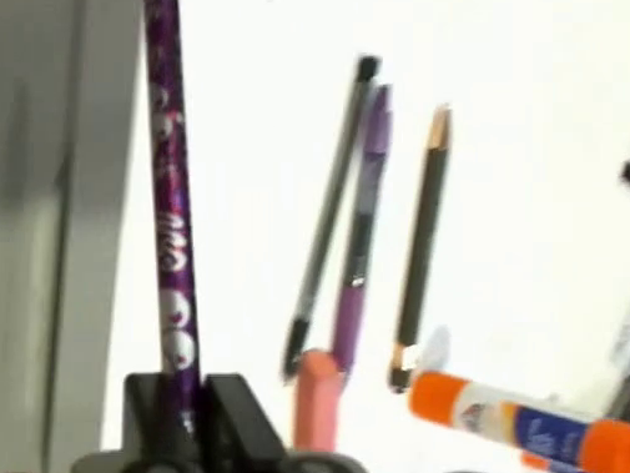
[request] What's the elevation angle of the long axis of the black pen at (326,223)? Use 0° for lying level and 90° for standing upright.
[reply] 1 degree.
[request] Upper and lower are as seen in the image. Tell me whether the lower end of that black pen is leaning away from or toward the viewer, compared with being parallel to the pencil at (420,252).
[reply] Toward.
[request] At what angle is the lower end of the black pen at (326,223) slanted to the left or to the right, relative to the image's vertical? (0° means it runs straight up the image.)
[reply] Left by 14 degrees.
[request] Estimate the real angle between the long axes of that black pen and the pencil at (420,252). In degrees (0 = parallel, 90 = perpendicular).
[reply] 12 degrees.
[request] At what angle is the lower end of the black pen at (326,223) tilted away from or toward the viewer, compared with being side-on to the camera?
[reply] Toward by 3 degrees.
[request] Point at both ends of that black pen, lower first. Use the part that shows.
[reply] (286,380) and (368,56)
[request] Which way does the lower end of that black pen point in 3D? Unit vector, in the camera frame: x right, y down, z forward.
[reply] x=-0.22, y=0.97, z=-0.03
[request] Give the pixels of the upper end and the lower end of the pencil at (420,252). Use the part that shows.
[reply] (445,105) and (397,392)
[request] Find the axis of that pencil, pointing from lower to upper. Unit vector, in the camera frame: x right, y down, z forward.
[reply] x=0.11, y=-0.98, z=-0.15
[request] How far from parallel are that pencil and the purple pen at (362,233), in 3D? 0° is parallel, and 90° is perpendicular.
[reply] 2 degrees.
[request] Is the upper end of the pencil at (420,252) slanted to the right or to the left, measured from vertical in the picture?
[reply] Right.
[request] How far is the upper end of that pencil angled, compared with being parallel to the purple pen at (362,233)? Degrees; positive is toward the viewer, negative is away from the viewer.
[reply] 2
